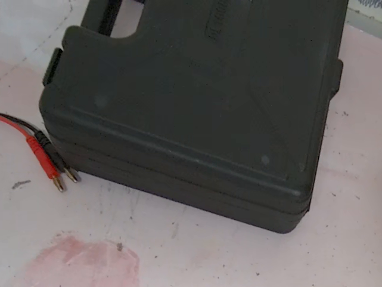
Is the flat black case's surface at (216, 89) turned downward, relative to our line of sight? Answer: No.
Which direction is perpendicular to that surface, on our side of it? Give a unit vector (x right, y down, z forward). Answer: (0.01, -0.58, -0.82)
